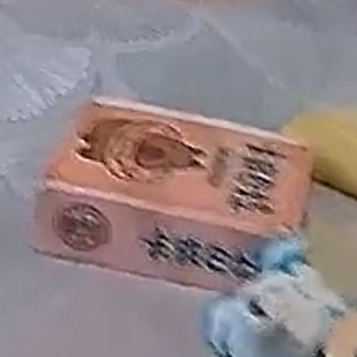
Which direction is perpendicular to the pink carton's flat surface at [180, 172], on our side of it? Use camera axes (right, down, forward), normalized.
[0.13, -0.83, -0.54]
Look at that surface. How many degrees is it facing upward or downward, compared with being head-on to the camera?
up by 58 degrees
